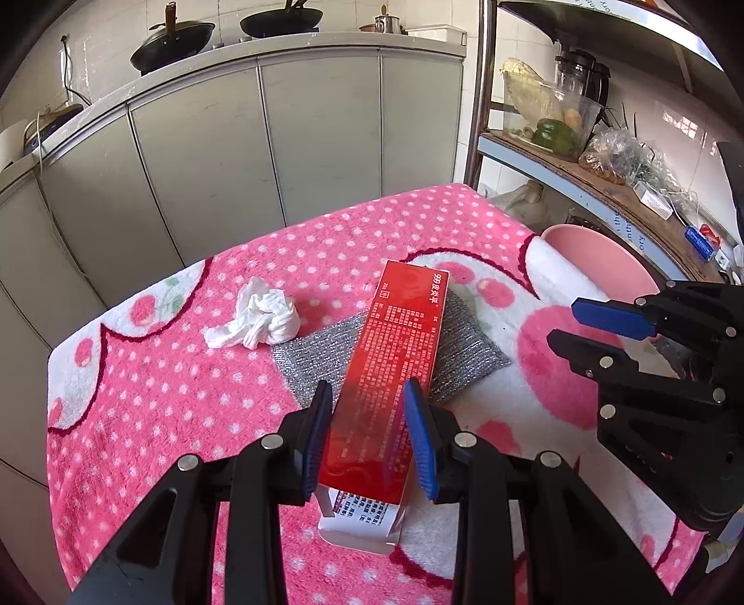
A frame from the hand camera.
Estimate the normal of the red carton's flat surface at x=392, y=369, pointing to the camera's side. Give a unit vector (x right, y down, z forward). (0.03, -0.60, -0.80)
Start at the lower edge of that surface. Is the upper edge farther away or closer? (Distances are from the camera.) Farther away
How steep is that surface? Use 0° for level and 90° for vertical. 6 degrees
